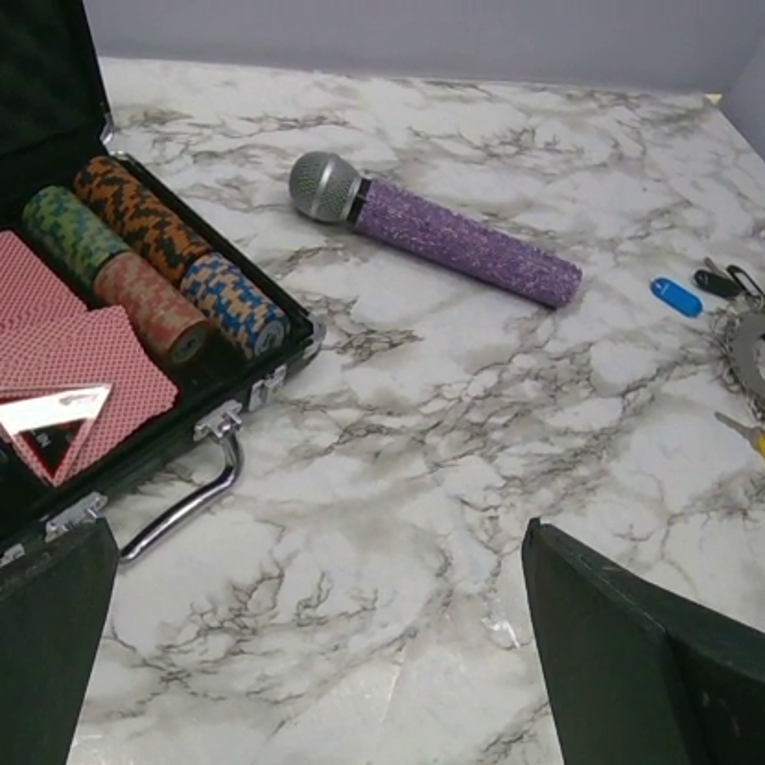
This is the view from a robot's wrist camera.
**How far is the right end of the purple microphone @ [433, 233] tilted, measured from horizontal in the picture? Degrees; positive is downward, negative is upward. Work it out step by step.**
Ends: right [576, 293]; left [290, 173]
Result: 23

